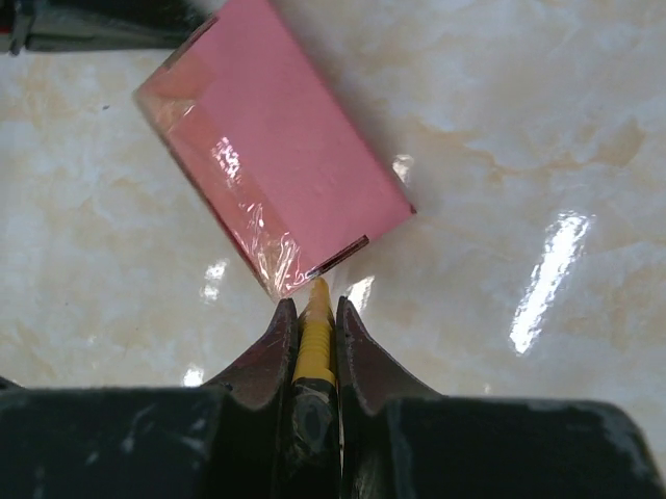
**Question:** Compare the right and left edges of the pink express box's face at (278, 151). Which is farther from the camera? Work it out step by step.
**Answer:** Normal (right, down, forward): x=-0.23, y=0.19, z=-0.95
Result: The left edge.

